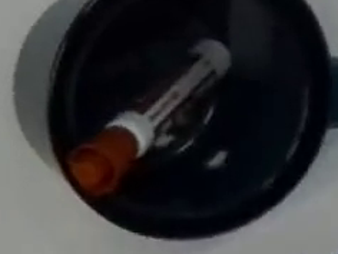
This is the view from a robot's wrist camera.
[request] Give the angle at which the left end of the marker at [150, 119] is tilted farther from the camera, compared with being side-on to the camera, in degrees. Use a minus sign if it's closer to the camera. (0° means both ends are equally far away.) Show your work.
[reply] Ends: left [77, 186]; right [227, 48]
Axis, right to left (right, down, forward): x=-0.43, y=0.43, z=-0.79
Result: -53
